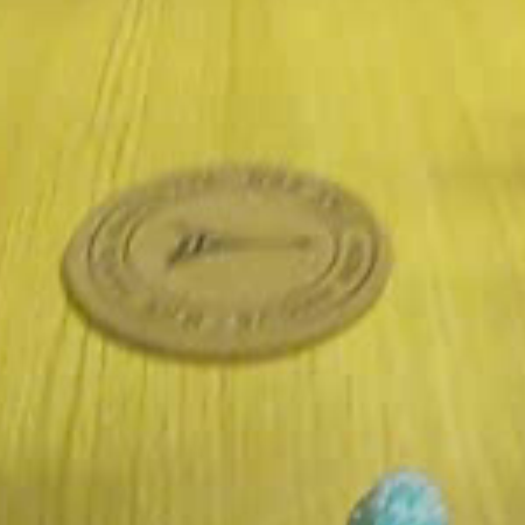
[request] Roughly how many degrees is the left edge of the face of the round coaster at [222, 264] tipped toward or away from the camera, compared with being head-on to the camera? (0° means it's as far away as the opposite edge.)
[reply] away from the camera by 3°
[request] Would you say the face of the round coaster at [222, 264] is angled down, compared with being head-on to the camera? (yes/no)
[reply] no
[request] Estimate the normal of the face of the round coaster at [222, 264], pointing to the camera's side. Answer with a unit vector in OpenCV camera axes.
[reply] (0.00, -0.78, -0.63)
